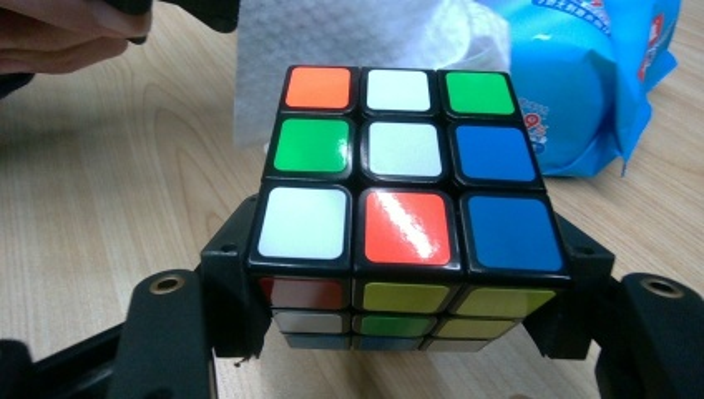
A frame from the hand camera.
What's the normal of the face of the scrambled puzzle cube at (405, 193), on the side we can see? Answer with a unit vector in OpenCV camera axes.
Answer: (0.01, -0.56, -0.83)
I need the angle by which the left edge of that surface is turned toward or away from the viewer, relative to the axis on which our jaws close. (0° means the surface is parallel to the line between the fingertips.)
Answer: 0°
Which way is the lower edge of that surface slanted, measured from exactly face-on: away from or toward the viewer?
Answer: toward the viewer
